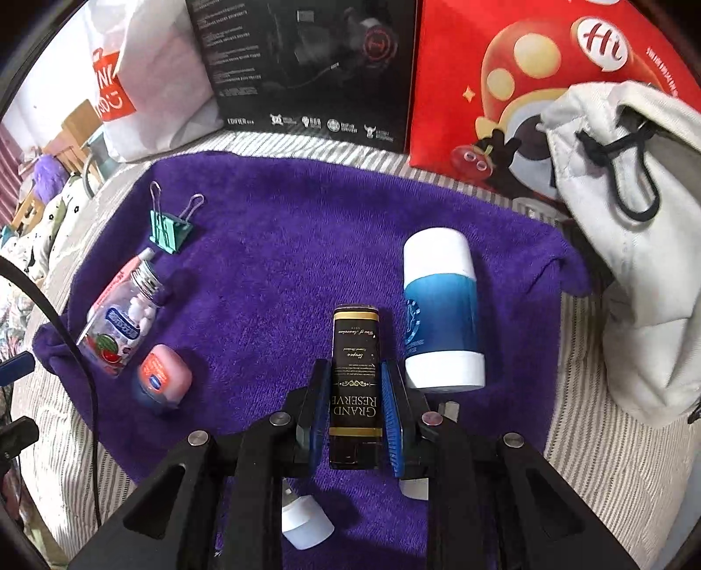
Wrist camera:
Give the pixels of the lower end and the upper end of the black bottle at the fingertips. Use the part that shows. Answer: (355, 469) and (356, 305)
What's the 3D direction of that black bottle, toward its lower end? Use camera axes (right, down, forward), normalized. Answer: [-0.02, 0.87, -0.49]
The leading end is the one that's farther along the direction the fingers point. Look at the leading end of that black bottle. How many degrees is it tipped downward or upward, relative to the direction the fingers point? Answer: up by 49 degrees
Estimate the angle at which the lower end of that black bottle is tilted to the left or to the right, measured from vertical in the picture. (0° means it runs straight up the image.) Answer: left by 1 degree
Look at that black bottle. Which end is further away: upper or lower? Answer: upper
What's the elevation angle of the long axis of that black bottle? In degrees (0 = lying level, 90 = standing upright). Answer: 3 degrees
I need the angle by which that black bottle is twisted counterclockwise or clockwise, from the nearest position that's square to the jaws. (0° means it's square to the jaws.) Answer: CW by 1 degree
